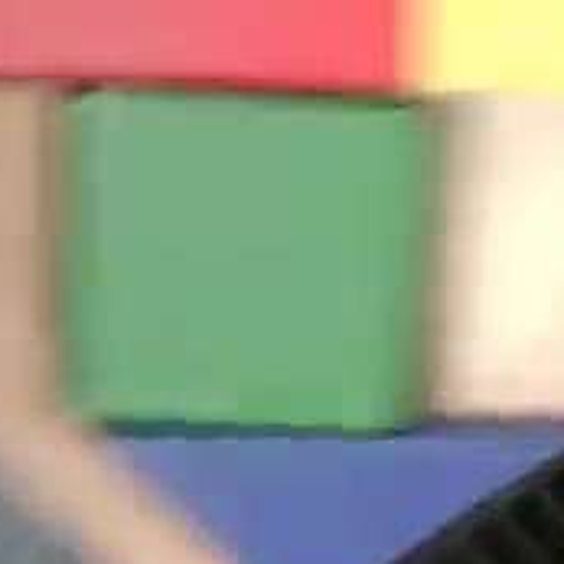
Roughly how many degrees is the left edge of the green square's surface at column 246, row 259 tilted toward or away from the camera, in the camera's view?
Away from the camera by 16 degrees
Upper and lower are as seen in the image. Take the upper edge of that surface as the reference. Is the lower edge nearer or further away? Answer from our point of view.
Further away
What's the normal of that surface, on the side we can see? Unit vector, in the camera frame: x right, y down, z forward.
(-0.24, 0.25, -0.94)
